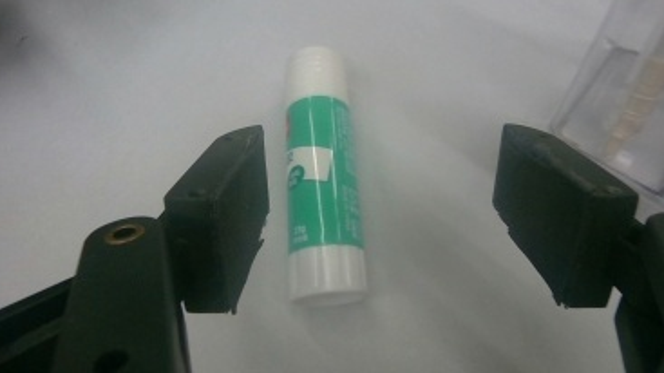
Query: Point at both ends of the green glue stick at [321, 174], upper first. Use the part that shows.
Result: [315, 47] and [328, 304]
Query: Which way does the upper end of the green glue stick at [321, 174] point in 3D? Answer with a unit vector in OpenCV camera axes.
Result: (-0.06, -0.90, 0.42)
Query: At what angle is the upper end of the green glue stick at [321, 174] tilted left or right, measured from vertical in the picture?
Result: 3 degrees left.
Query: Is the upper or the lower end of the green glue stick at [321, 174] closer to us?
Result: The lower end.
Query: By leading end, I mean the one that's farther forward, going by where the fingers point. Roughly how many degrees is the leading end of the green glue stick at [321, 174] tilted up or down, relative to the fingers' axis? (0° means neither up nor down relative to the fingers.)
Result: 43 degrees up.
